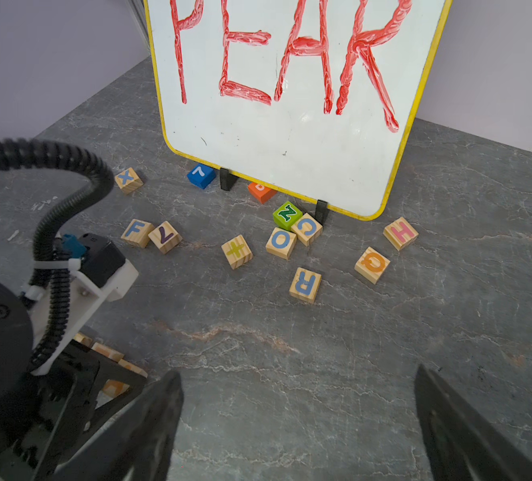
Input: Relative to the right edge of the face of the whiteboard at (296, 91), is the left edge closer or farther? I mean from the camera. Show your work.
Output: Normal (right, down, forward): [-0.49, 0.49, -0.72]
Result: farther
